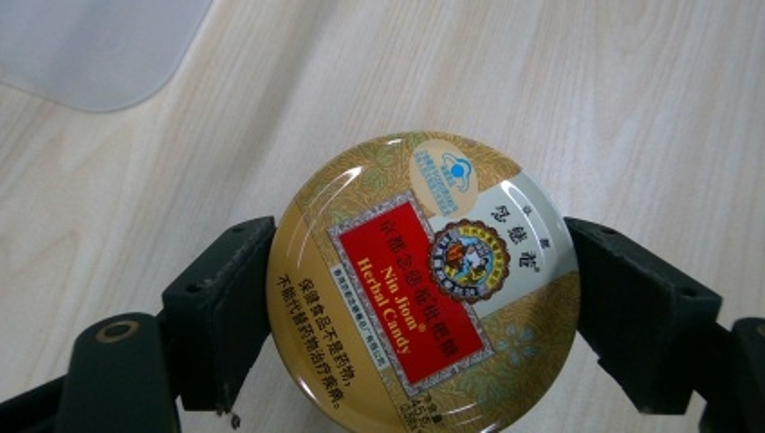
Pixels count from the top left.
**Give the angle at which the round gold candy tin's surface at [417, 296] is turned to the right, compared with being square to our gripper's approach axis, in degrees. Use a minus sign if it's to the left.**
-2

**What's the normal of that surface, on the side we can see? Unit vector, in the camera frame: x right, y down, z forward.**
(-0.04, -0.06, -1.00)

